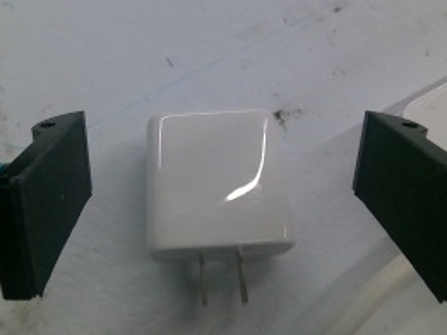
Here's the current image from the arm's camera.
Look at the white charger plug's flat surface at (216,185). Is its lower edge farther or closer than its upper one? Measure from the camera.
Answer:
Closer.
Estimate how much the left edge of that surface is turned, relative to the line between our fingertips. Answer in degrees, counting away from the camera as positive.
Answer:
1
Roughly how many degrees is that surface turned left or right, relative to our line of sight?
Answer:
3 degrees right.
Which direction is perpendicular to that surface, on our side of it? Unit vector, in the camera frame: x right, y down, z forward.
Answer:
[0.07, -0.39, -0.92]
